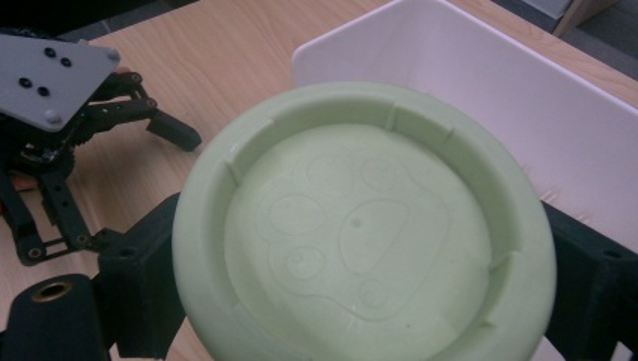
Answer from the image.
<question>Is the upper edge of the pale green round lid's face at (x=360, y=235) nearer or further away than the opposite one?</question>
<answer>Further away</answer>
